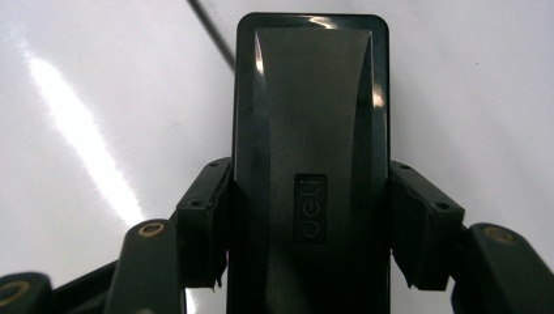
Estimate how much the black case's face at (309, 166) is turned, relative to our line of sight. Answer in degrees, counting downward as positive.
-5
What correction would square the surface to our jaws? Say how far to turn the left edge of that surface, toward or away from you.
turn it 2 deg toward me
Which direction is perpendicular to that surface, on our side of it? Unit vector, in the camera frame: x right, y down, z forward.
(-0.02, -0.13, -0.99)
